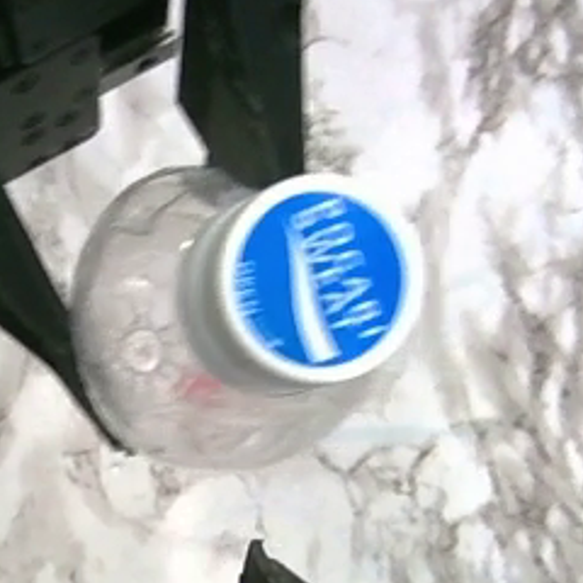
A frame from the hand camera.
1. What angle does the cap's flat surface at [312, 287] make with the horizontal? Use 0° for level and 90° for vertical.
11°
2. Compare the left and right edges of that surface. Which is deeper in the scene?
the right edge
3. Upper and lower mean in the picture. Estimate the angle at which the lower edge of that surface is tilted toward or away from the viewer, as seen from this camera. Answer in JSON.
{"direction": "toward", "degrees": 6}
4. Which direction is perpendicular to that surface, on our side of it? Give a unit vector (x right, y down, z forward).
(0.27, -0.10, -0.96)
